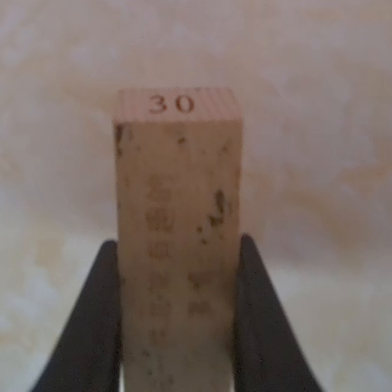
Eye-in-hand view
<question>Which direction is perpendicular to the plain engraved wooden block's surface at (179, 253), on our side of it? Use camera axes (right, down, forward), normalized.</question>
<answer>[0.11, 0.50, -0.86]</answer>
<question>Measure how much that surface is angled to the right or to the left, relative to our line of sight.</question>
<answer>5° right</answer>
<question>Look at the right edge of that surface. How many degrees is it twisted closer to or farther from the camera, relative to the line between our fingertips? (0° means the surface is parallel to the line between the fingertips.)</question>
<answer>2° farther</answer>
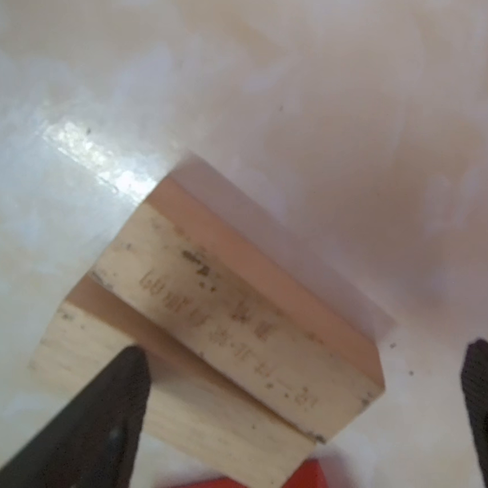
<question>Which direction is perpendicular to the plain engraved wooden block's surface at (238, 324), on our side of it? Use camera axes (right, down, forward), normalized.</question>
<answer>[-0.16, 0.52, -0.84]</answer>
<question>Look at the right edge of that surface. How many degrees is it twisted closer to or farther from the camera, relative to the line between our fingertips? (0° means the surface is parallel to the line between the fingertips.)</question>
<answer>2° closer</answer>
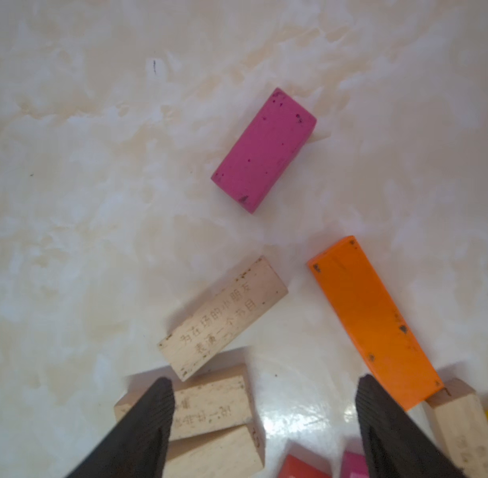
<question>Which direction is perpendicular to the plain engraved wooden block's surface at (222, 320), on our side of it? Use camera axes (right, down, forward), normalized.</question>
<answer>[-0.11, -0.01, -0.99]</answer>
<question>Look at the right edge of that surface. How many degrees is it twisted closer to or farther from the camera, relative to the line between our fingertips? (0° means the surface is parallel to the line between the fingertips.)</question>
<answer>3° closer</answer>
